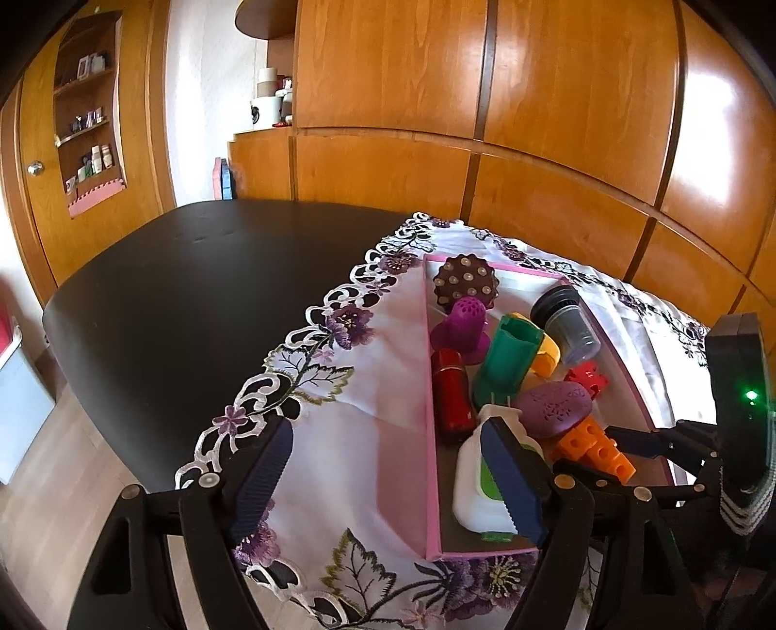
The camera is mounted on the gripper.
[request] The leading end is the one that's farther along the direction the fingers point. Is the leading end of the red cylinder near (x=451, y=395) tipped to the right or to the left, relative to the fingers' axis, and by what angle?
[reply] 1 degree left.
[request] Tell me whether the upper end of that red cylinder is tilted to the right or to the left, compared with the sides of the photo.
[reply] Left.
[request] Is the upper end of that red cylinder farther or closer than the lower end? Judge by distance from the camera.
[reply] Farther.
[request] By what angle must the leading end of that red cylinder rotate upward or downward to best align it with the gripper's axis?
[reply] Turn it 33 degrees down.
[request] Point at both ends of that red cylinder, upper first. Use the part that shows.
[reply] (x=443, y=348) and (x=458, y=443)
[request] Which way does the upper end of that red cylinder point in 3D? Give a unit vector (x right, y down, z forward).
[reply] [-0.02, -0.69, 0.72]
